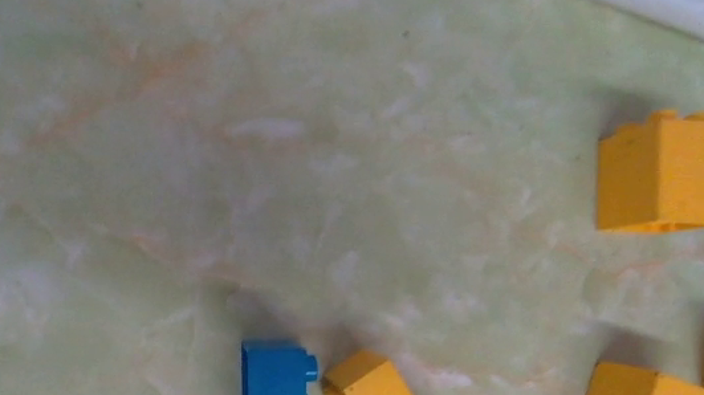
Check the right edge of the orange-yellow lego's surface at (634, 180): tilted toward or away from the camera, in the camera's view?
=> toward
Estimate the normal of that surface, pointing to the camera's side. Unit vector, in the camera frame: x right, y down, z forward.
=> x=-0.96, y=-0.05, z=-0.26
